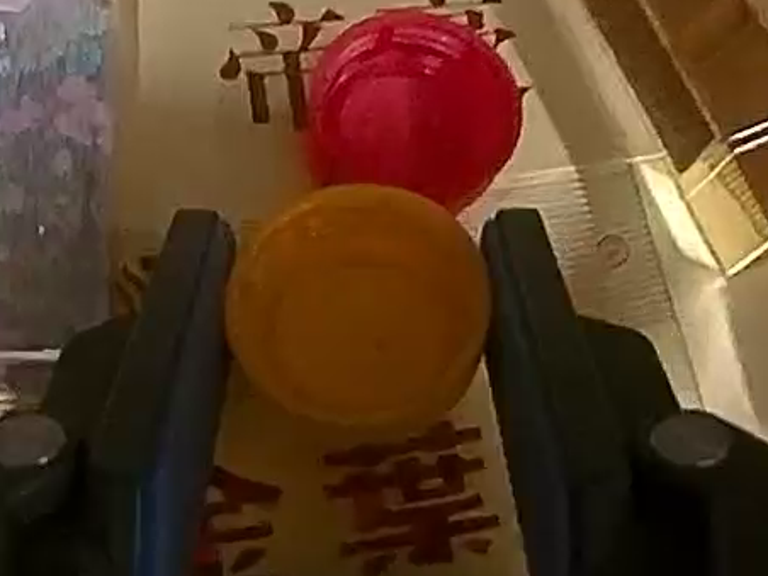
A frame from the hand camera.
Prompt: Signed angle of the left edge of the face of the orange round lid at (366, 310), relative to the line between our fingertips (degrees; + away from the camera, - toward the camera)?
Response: 0

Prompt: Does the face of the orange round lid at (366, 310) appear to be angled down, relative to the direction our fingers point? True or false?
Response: False.

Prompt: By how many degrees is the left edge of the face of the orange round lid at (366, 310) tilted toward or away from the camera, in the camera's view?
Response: Toward the camera by 1°.

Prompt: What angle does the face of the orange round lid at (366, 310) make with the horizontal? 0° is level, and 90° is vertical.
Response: 17°.

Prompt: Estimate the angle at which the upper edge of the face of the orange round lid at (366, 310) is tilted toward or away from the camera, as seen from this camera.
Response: Away from the camera by 7°.

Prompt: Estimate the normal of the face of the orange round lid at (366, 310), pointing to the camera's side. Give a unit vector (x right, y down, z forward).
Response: x=0.03, y=-0.14, z=-0.99

